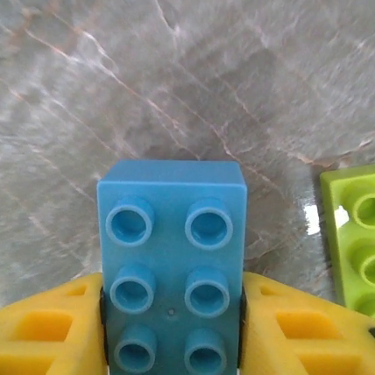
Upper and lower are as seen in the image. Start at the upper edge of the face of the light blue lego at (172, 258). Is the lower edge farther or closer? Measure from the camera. farther
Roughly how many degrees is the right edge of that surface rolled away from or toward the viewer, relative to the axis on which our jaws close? 4° toward
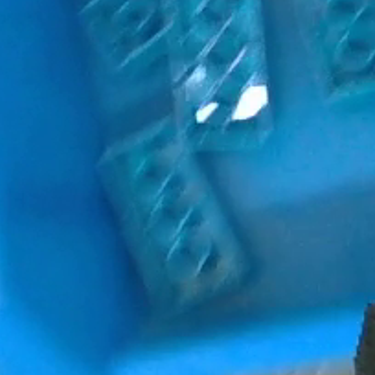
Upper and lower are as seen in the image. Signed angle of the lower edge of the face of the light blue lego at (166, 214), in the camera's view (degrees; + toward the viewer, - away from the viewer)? 2
